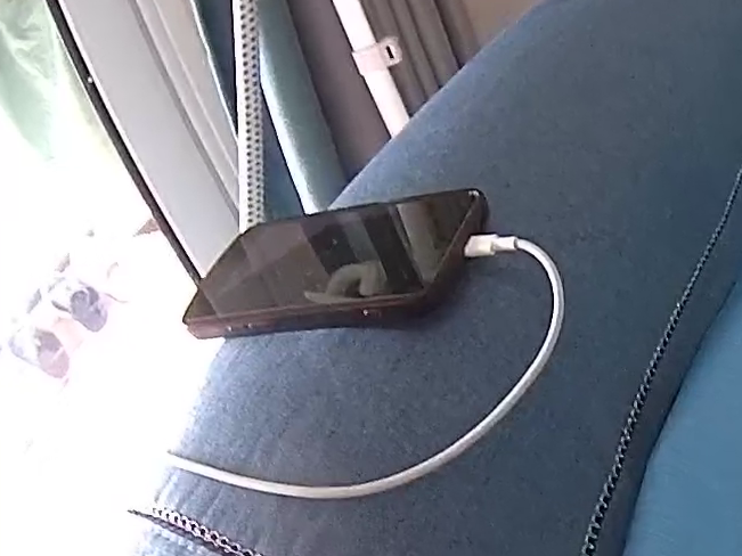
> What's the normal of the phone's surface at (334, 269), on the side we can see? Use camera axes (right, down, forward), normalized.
[-0.43, -0.74, -0.51]
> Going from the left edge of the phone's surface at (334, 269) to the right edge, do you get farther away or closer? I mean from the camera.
Closer.
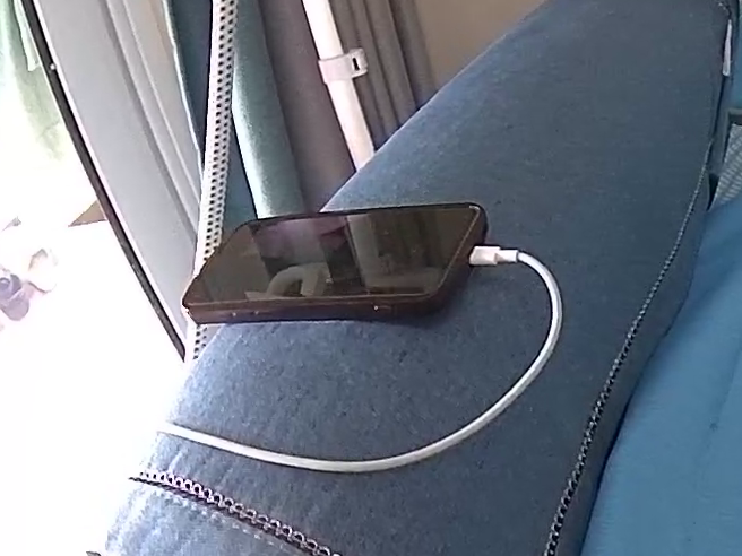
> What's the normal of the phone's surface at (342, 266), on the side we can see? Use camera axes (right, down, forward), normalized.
[-0.31, -0.77, -0.56]
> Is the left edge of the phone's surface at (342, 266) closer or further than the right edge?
Further.
